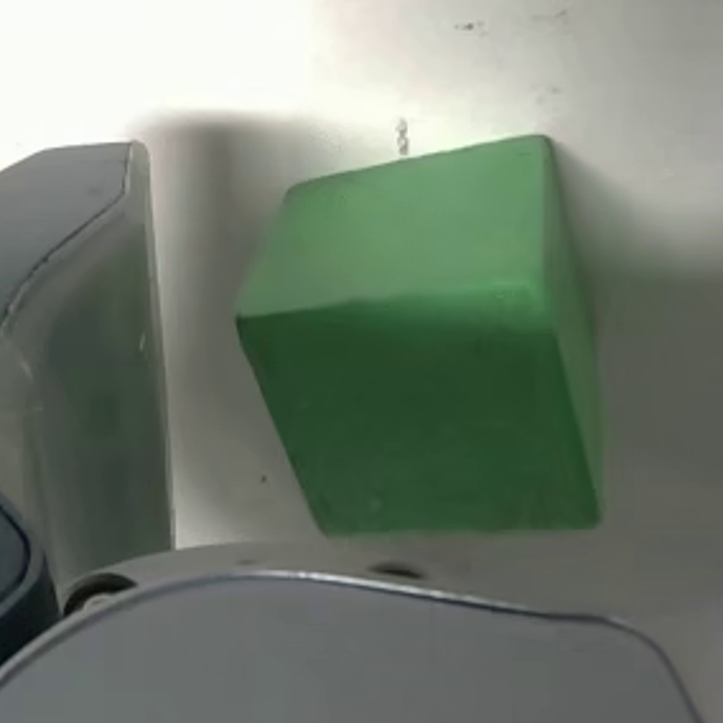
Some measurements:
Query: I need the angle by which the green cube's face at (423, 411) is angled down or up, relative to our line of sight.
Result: 38° down.
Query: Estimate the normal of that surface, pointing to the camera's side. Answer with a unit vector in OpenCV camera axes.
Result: (-0.12, 0.57, -0.81)
